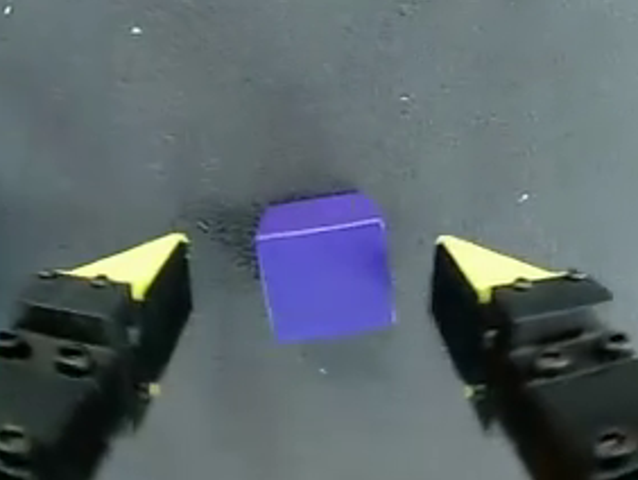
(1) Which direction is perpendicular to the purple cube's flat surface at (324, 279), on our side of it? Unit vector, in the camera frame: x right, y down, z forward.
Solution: (0.01, 0.31, -0.95)
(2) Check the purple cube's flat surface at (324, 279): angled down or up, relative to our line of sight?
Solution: down
